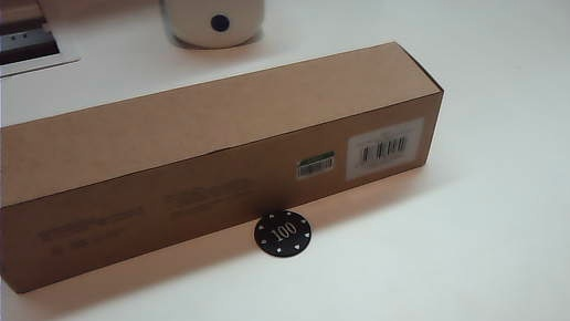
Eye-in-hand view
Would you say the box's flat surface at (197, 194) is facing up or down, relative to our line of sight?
down
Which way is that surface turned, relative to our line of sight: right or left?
right
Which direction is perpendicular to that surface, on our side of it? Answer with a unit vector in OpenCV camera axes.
x=0.38, y=0.60, z=-0.71
